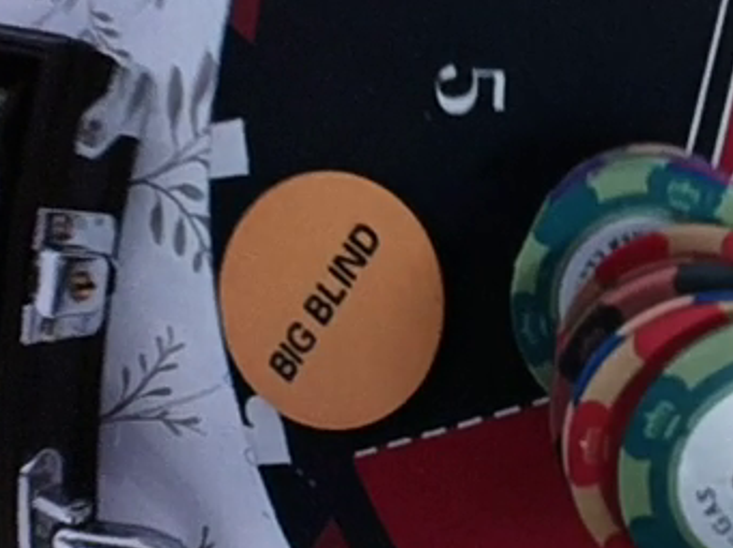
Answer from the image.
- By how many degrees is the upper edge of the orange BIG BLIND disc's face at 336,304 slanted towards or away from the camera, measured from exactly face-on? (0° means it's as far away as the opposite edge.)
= Towards by 5°
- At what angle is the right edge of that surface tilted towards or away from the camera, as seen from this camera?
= Towards by 26°
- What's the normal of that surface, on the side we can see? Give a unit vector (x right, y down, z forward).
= (-0.40, 0.04, -0.92)
